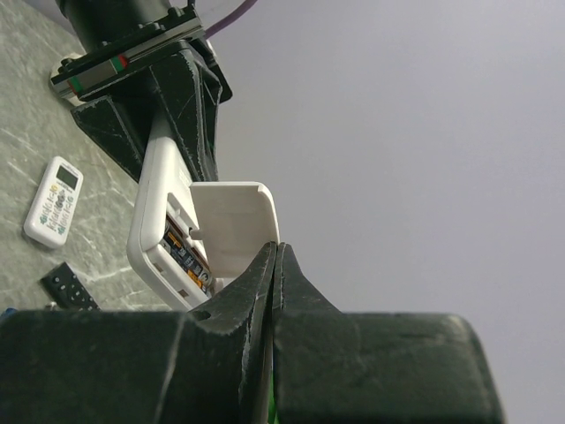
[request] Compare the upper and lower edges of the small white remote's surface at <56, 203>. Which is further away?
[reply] upper
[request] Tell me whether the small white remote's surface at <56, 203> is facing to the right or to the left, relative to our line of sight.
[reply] right
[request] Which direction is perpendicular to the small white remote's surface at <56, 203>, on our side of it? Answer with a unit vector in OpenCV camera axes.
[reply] x=0.90, y=-0.38, z=-0.21
